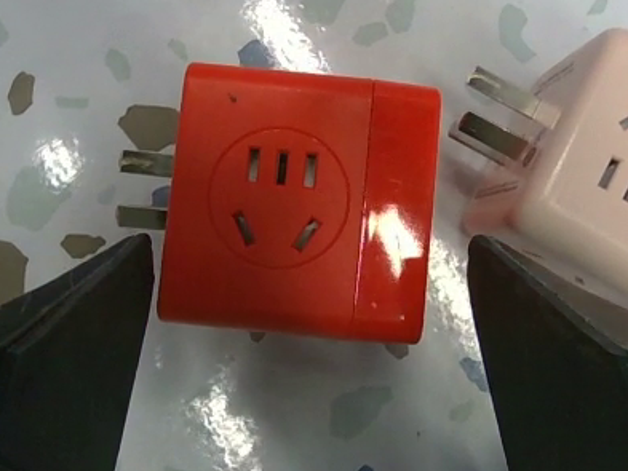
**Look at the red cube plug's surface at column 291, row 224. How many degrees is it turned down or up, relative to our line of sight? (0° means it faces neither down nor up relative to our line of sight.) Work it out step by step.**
Normal (right, down, forward): [0.01, -0.01, -1.00]
Result: Up by 1°

